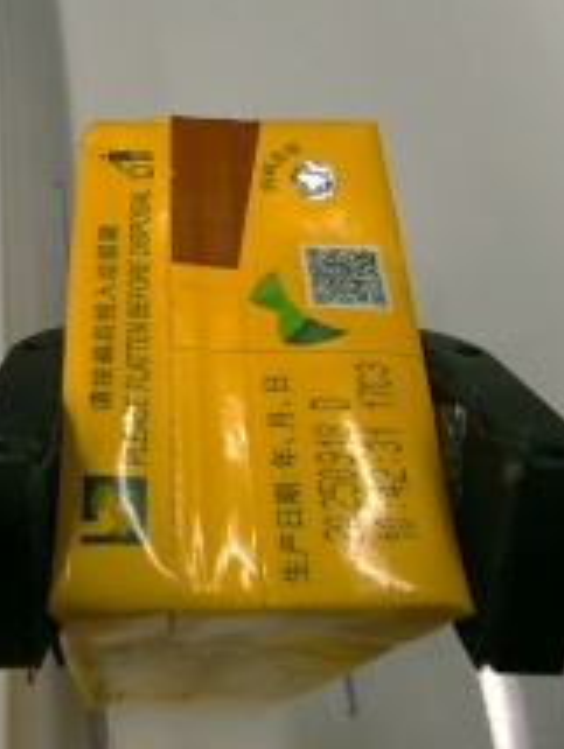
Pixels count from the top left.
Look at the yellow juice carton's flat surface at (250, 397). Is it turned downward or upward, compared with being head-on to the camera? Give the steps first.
Normal (right, down, forward): [0.14, -0.42, -0.89]
Result: Up

